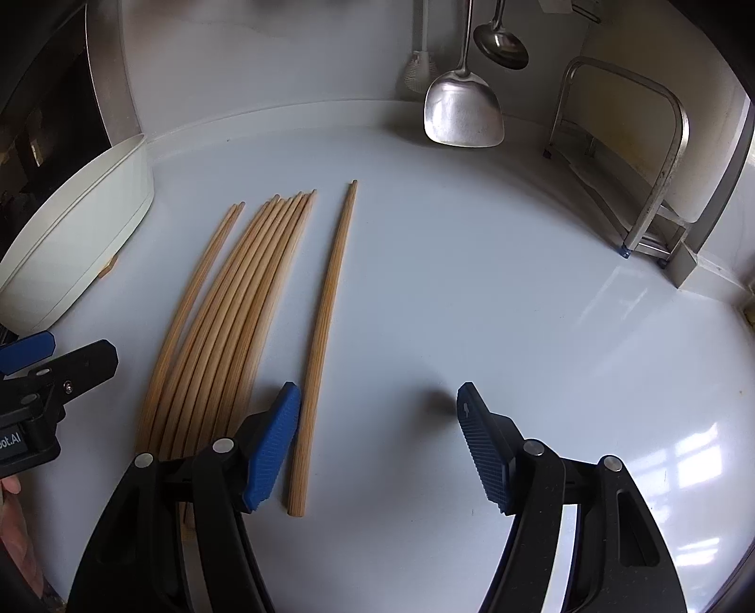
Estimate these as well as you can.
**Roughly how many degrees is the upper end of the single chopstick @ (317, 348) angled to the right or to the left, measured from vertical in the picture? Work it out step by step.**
Ends: upper (354, 179); lower (295, 517)
Result: Right by 10°.

